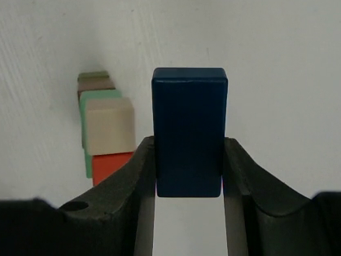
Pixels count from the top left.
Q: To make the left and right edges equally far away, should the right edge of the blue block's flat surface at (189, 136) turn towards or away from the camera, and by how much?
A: turn it towards the camera by 3 deg
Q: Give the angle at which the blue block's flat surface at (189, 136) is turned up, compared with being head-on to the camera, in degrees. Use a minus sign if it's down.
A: -30
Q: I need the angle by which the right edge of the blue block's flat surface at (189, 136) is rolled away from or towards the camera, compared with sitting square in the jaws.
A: away from the camera by 4 deg
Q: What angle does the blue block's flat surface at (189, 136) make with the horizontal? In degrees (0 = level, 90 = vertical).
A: 16 deg
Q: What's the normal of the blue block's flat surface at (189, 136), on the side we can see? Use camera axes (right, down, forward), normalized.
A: x=-0.01, y=0.48, z=-0.88
